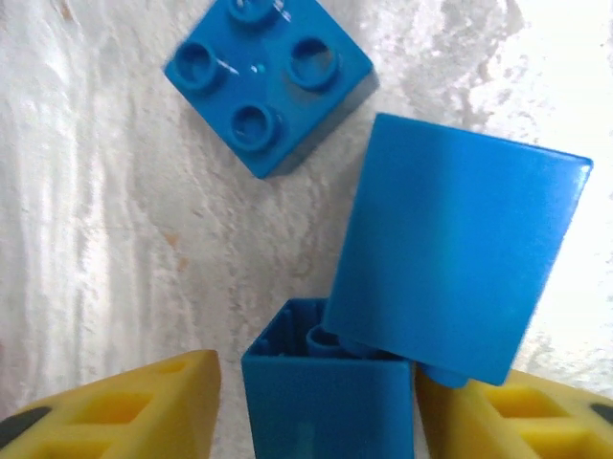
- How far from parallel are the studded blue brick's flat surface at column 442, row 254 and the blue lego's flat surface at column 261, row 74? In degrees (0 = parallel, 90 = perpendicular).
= 5 deg
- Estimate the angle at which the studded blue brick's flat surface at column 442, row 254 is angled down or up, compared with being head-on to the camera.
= 12 deg down
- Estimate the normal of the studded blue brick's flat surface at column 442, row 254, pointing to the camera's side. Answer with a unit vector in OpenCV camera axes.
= x=-0.18, y=0.14, z=-0.97
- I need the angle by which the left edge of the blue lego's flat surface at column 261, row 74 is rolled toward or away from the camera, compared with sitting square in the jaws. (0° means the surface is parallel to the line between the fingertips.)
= 12 deg away
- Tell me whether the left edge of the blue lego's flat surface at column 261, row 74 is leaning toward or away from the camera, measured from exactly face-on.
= away
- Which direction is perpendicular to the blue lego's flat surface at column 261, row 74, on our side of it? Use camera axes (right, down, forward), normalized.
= x=-0.24, y=0.21, z=-0.95
